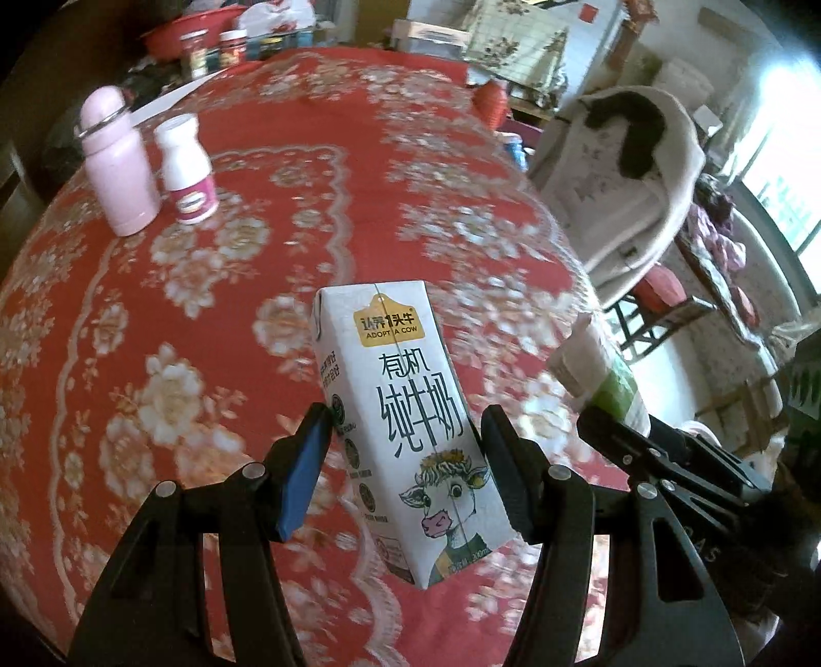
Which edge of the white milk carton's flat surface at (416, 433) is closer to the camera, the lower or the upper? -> The lower edge.
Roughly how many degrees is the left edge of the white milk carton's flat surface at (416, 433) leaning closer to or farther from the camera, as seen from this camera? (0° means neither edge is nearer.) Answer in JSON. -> {"direction": "closer", "degrees": 22}
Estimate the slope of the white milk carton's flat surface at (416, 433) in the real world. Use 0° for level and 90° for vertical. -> 9 degrees.
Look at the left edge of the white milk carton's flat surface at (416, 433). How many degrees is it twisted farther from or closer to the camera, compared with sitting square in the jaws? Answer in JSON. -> {"direction": "closer", "degrees": 19}
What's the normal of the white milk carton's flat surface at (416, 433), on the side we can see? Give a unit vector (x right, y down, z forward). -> (0.35, -0.44, -0.83)
